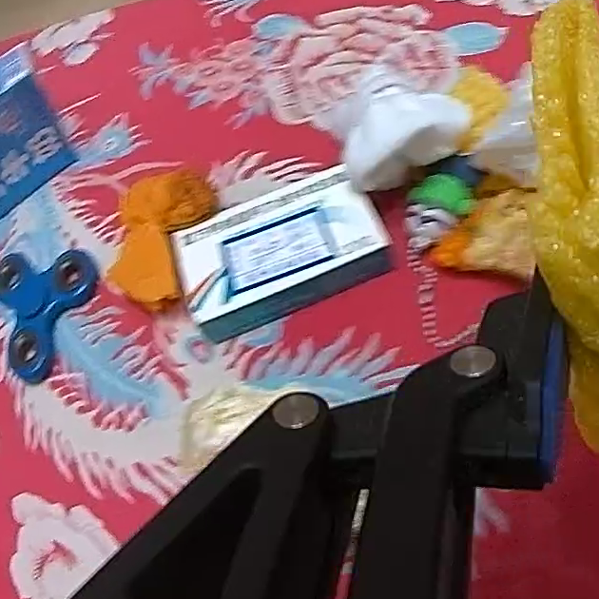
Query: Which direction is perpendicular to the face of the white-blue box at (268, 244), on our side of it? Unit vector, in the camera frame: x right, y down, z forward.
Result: [-0.26, -0.45, -0.86]
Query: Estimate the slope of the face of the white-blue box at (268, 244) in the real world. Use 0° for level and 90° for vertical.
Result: 1°.
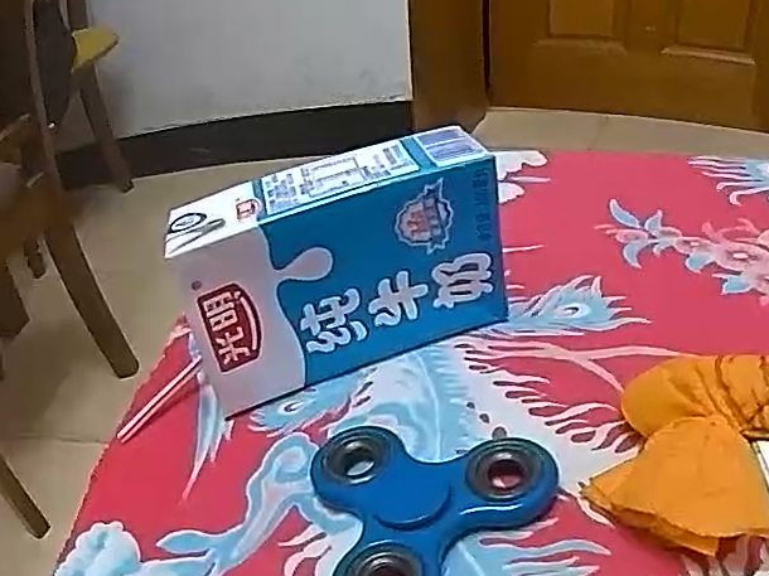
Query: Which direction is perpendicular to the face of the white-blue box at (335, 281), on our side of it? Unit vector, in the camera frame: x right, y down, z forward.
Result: [0.23, 0.44, -0.87]
